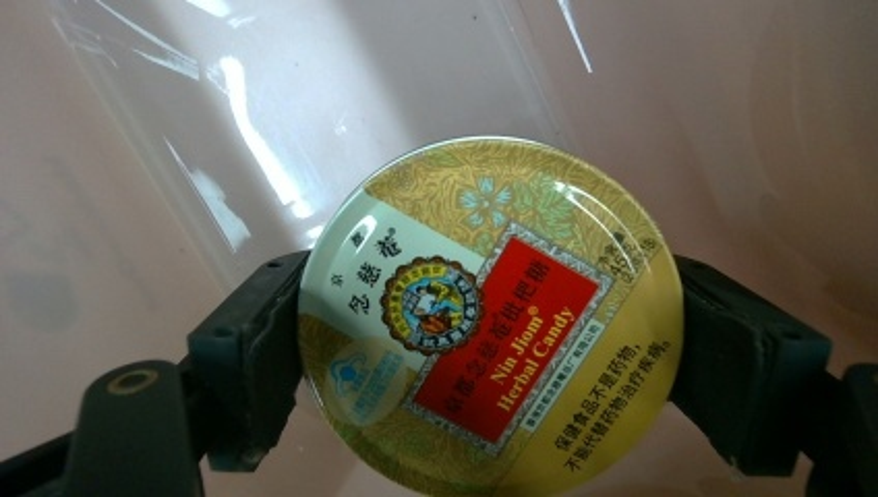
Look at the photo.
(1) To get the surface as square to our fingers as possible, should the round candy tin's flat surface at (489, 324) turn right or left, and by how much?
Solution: turn it right by 3 degrees
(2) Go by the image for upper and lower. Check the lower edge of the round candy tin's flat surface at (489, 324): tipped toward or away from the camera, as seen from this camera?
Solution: away
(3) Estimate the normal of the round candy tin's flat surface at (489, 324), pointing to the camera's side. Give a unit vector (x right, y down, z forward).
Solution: (-0.05, 0.17, -0.98)
